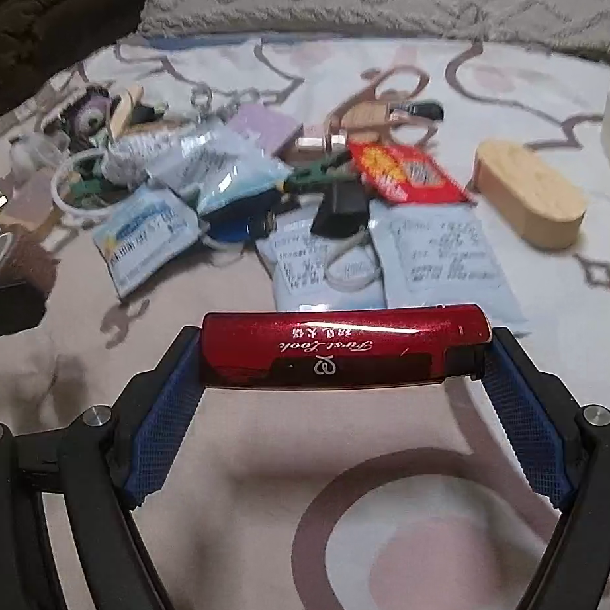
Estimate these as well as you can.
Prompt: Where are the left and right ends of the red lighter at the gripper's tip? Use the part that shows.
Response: x=199, y=349 and x=493, y=343

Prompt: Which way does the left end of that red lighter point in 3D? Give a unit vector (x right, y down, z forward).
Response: x=-1.00, y=0.01, z=0.10

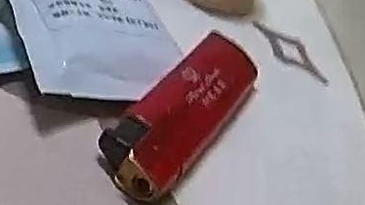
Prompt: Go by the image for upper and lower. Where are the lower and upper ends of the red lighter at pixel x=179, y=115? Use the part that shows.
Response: x=120, y=189 and x=232, y=39

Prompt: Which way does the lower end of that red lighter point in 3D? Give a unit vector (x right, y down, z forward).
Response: x=-0.40, y=0.46, z=-0.79

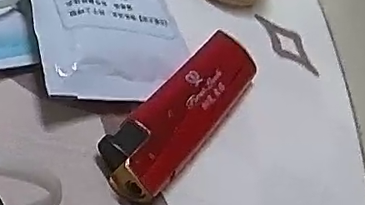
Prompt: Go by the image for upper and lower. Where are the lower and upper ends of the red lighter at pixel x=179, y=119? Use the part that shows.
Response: x=112, y=187 and x=242, y=47

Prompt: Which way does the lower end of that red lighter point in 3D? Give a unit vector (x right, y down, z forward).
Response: x=-0.49, y=0.48, z=-0.73

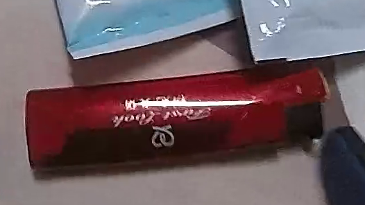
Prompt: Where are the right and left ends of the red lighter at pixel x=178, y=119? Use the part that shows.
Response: x=329, y=92 and x=26, y=136

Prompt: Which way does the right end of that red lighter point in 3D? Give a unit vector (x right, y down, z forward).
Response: x=0.98, y=-0.14, z=0.14

